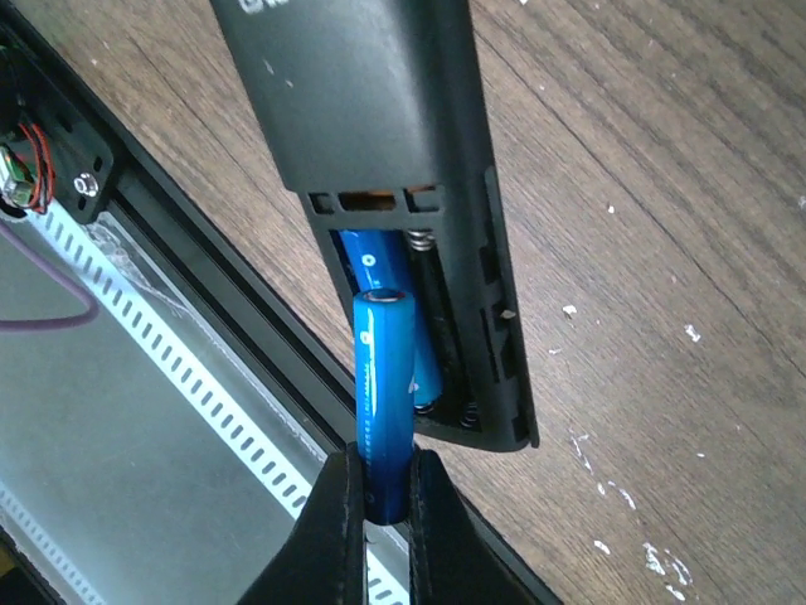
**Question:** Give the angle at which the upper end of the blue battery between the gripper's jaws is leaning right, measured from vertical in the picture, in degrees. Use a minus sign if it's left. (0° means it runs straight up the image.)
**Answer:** -1

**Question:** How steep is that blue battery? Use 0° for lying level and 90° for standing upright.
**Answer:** 3°

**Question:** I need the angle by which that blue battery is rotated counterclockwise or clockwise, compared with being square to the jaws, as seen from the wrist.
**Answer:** 0°

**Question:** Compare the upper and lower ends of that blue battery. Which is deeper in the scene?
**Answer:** Lower

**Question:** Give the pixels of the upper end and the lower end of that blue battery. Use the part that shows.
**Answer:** 383,289 and 386,524

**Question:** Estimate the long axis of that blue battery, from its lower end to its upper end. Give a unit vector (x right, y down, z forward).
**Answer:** (0.00, -0.96, -0.28)

